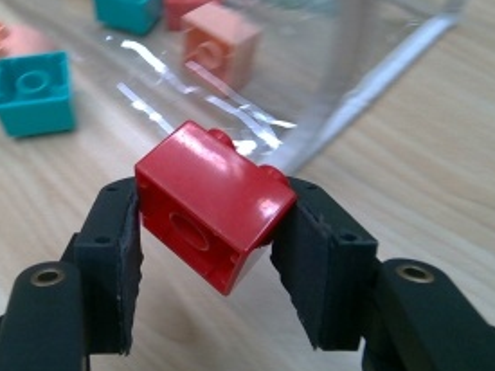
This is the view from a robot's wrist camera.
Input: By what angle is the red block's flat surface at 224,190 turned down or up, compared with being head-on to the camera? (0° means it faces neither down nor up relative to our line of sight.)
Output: Up by 28°.
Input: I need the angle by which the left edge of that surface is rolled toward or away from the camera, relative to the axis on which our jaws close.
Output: Away by 1°.
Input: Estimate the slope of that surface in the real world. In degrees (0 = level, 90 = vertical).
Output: 5°.
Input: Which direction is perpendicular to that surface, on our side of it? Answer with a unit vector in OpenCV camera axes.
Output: [0.14, -0.48, -0.86]
